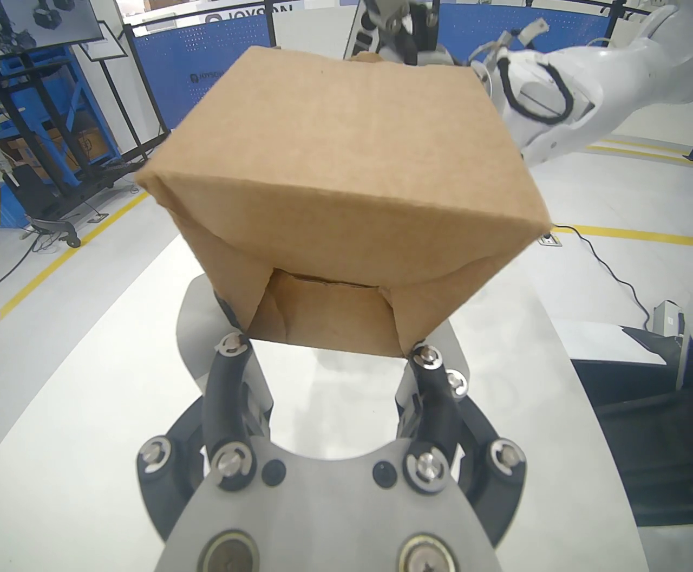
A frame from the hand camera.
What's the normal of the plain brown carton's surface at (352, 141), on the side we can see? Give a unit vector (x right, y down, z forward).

[0.09, -0.49, -0.87]

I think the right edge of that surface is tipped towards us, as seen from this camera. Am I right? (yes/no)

no

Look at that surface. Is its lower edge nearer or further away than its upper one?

nearer

